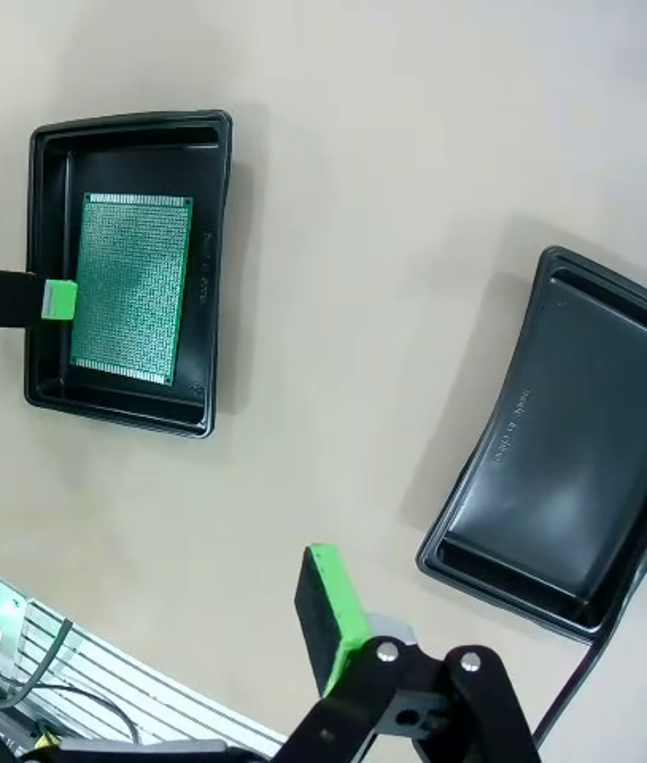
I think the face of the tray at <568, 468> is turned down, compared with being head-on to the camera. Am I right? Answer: Yes
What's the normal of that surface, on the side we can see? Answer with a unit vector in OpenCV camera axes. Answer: x=-0.17, y=0.15, z=-0.97
